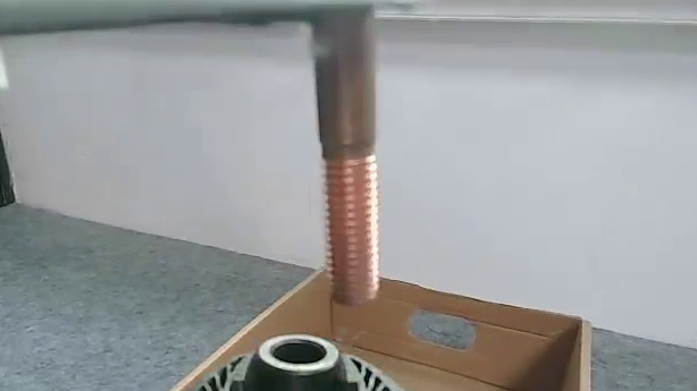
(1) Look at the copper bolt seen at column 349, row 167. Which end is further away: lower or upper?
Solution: Lower
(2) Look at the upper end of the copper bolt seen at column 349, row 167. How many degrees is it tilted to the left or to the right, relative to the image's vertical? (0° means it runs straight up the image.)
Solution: 2° left
